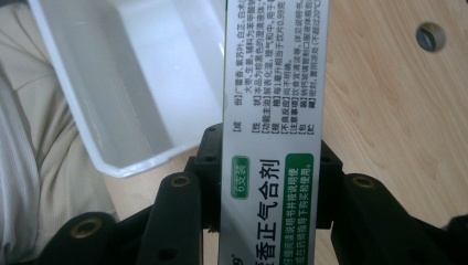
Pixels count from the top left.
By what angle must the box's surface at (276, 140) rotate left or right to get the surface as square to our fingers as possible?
Turn it 2 degrees right.
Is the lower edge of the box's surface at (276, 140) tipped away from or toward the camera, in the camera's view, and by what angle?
6 degrees away.
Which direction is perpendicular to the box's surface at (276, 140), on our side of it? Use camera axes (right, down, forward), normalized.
x=-0.03, y=0.08, z=-1.00
